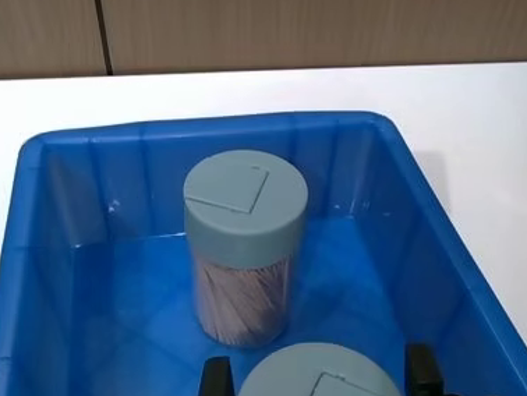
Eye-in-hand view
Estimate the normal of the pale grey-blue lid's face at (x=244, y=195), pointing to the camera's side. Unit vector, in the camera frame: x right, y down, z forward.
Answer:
(0.08, -0.72, -0.69)
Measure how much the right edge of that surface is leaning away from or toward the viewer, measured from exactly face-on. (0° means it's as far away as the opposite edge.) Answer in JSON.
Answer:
{"direction": "away", "degrees": 4}
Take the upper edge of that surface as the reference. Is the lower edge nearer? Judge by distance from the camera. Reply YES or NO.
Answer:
YES
